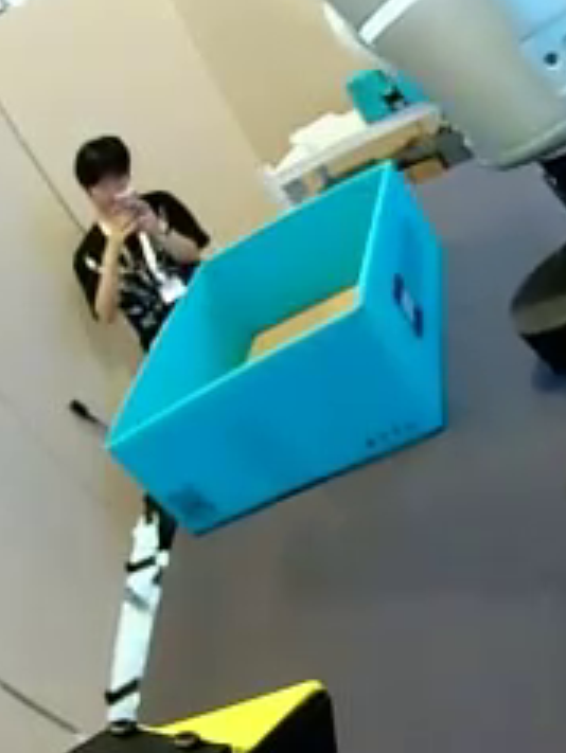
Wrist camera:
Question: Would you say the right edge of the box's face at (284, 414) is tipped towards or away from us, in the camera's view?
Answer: towards

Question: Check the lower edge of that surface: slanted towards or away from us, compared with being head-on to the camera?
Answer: away

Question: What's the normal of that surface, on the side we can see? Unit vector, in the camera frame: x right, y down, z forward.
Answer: (-0.13, 0.61, -0.78)

